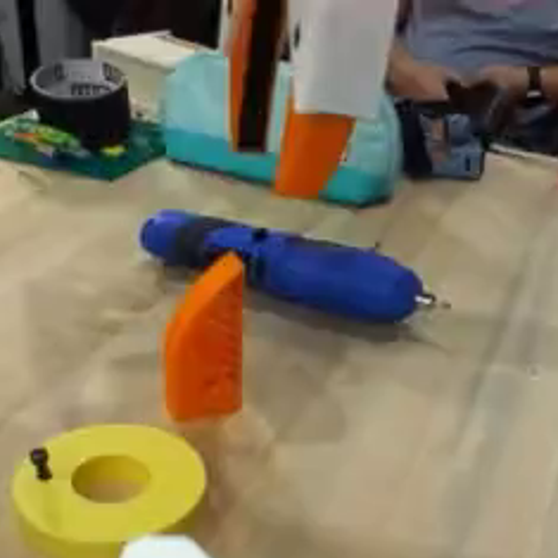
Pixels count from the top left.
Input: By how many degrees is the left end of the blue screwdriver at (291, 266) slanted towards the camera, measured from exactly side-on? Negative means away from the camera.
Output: -25
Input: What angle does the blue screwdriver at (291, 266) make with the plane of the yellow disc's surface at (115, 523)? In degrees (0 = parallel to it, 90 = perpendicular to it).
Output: 1 deg
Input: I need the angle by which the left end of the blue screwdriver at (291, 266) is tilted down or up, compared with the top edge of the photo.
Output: up by 16 deg
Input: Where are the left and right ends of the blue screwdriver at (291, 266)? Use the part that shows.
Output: (143, 223) and (434, 306)
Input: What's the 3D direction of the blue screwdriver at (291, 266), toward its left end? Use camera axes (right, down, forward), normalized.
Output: x=-0.87, y=-0.24, z=0.42
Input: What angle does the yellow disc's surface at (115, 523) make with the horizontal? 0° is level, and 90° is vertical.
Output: 0 deg
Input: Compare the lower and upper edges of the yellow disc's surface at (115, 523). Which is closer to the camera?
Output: lower
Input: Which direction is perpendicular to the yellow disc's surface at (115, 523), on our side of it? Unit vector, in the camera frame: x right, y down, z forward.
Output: x=0.05, y=-0.90, z=-0.44
